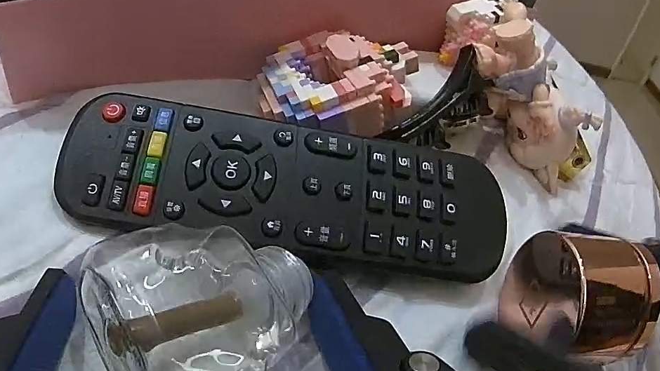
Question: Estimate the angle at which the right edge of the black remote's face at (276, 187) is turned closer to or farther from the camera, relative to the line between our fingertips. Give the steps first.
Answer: Normal (right, down, forward): x=0.25, y=-0.41, z=-0.88
Line between the fingertips: x=0.94, y=0.00, z=0.34
Result: Closer by 3 degrees

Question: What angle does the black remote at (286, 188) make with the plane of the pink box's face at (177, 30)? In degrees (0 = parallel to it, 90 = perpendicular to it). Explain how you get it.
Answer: Ends: left (62, 138); right (506, 237)
Axis, right to left (right, down, forward): x=-0.96, y=-0.22, z=-0.18
Other normal: x=0.40, y=0.76, z=-0.52
Result: 27 degrees

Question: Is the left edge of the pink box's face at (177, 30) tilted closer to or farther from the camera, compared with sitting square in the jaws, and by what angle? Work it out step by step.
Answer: Normal (right, down, forward): x=0.40, y=0.76, z=-0.52
Line between the fingertips: x=0.94, y=0.00, z=0.34
Result: Closer by 12 degrees

